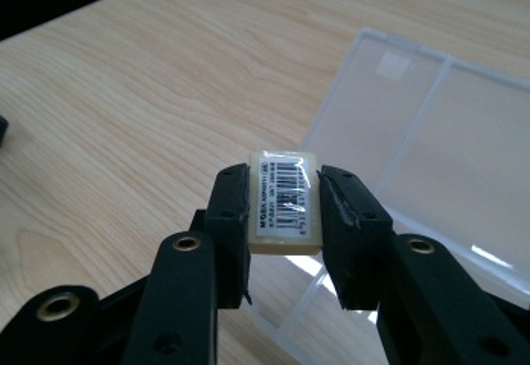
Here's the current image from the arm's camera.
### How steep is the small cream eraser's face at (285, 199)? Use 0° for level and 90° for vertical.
4 deg

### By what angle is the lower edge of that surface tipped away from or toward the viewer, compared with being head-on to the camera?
toward by 30 deg

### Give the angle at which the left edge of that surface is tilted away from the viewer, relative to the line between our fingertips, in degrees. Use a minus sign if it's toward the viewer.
0

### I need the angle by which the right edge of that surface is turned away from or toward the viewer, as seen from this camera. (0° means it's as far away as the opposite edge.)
away by 5 deg

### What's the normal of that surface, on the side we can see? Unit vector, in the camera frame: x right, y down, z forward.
(0.03, -0.55, -0.84)

